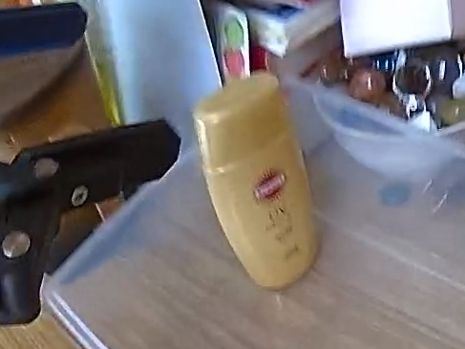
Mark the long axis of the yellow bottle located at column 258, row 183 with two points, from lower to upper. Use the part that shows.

column 291, row 284 and column 233, row 80

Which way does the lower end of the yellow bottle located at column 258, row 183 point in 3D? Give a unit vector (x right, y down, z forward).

x=0.28, y=0.80, z=0.53

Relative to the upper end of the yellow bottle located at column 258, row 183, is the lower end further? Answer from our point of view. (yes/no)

Yes

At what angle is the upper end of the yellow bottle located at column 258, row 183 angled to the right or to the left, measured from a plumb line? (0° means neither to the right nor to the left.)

Right by 1°

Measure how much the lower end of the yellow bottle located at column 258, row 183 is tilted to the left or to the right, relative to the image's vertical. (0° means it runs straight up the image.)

Right by 16°

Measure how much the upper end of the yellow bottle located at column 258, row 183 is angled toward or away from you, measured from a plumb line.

Away by 5°

